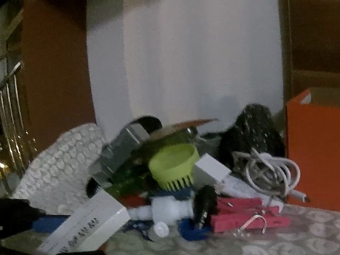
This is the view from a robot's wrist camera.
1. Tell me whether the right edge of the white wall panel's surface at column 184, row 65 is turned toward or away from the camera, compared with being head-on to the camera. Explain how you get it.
Normal (right, down, forward): x=-0.51, y=0.23, z=-0.83
Result: toward
